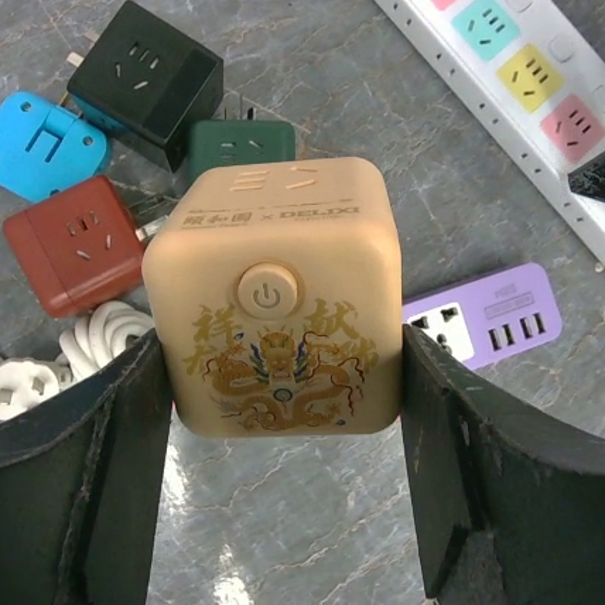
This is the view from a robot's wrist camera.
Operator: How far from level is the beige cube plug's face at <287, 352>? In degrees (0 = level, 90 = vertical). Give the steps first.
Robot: Normal (right, down, forward): x=-0.07, y=0.45, z=-0.89
Up: x=0.14, y=-0.02, z=-0.99
Result: 30 degrees
